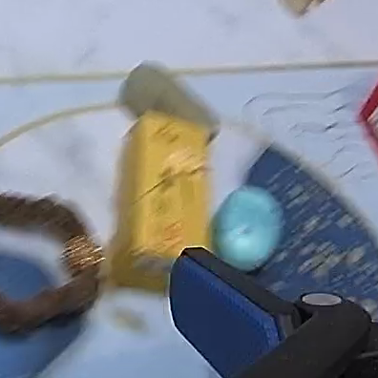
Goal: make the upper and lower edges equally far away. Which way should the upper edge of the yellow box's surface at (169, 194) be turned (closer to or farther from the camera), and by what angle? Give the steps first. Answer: Normal (right, down, forward): x=0.40, y=-0.55, z=-0.73
Result: Turn it closer to the camera by 36°
